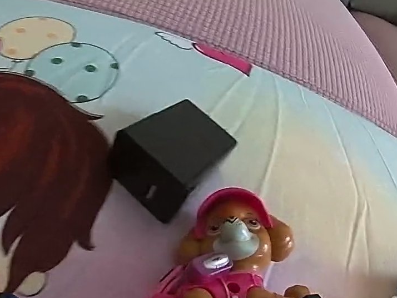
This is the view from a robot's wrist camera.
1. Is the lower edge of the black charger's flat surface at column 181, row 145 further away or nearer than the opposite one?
Nearer.
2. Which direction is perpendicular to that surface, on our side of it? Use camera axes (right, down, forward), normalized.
[0.41, -0.67, -0.62]
